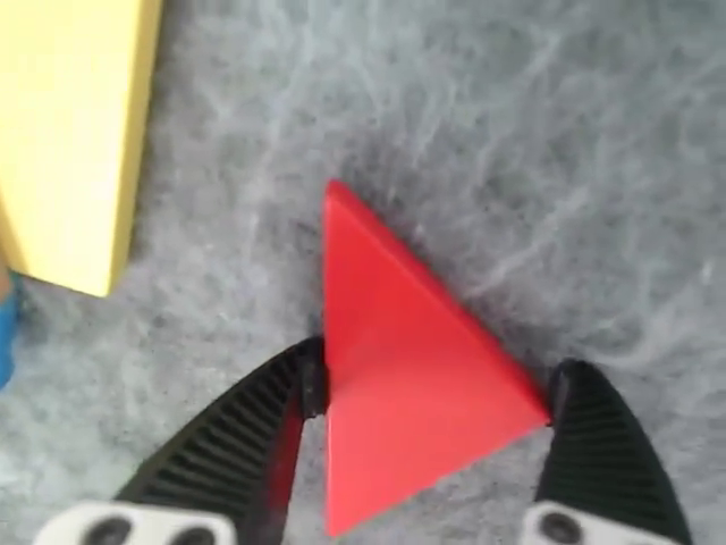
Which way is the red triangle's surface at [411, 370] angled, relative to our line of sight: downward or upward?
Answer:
downward
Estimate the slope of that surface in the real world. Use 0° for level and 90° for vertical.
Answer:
2°
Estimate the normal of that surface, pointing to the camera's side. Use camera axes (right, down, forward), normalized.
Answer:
x=-0.09, y=0.49, z=-0.87
